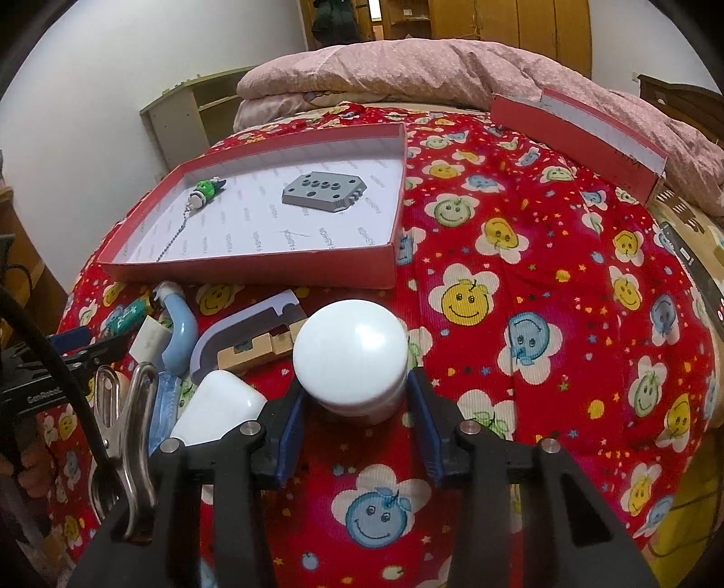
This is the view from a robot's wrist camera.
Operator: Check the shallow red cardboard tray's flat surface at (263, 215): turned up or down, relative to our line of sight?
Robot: up
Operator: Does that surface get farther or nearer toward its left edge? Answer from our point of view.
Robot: farther
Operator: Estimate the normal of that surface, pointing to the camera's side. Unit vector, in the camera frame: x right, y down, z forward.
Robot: [-0.13, -0.59, -0.80]
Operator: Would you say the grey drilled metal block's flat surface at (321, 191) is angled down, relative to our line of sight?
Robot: nope
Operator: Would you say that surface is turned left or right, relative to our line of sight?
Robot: left
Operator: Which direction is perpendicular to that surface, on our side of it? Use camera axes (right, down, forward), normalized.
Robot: [-0.14, -0.59, -0.79]
